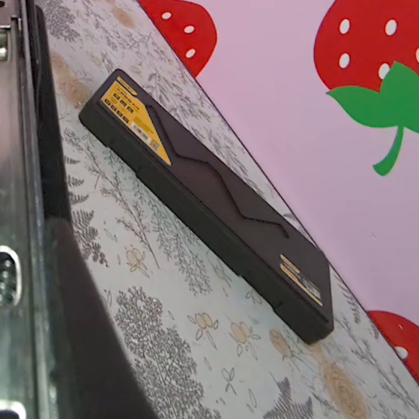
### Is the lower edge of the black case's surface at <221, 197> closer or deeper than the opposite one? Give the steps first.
Normal (right, down, forward): x=0.66, y=-0.57, z=-0.50
Result: Closer.

